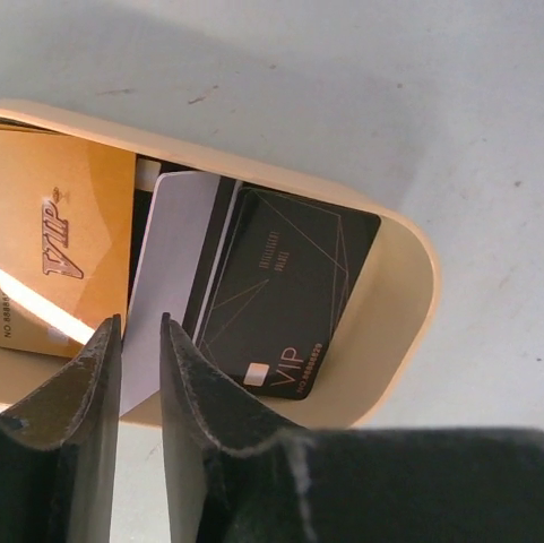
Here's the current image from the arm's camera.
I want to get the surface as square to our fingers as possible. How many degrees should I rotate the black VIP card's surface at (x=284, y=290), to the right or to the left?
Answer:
Turn it left by 7°
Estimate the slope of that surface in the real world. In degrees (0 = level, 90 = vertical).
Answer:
3°
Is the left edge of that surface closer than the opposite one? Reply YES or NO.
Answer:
YES
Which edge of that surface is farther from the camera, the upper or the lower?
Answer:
Lower
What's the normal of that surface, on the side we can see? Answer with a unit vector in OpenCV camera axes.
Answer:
(0.34, 0.39, -0.86)
